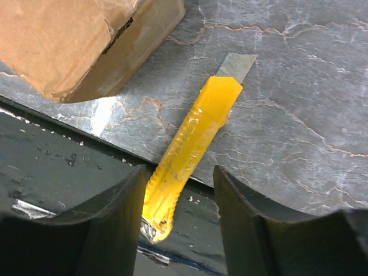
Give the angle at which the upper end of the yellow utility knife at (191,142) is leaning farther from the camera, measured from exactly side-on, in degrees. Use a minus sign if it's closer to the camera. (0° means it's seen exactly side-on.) -10
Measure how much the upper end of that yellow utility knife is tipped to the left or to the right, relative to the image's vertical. 30 degrees to the right
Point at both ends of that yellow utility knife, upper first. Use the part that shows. (245,49) and (138,235)
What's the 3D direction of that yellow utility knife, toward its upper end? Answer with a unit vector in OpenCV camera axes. [0.49, -0.86, -0.14]
